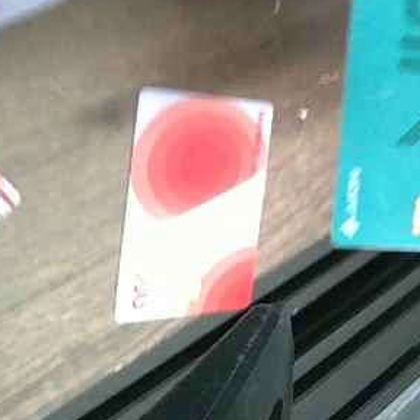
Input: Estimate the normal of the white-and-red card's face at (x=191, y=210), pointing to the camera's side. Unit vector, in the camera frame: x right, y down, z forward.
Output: x=0.38, y=0.21, z=-0.90
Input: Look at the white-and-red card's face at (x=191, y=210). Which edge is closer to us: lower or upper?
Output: the upper edge
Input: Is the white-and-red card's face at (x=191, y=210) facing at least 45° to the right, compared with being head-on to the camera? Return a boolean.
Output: false
